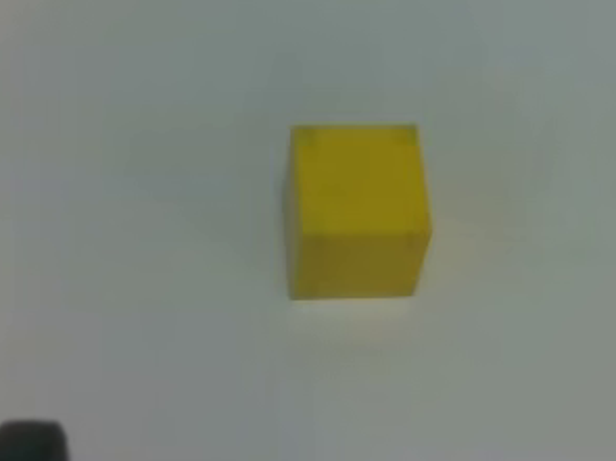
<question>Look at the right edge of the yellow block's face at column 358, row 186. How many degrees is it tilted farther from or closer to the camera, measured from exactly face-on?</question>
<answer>farther from the camera by 6 degrees</answer>
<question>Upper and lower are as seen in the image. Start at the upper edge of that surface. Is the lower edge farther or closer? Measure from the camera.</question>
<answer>closer</answer>
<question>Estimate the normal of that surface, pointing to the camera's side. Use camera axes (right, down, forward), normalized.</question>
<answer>x=0.05, y=-0.46, z=-0.89</answer>
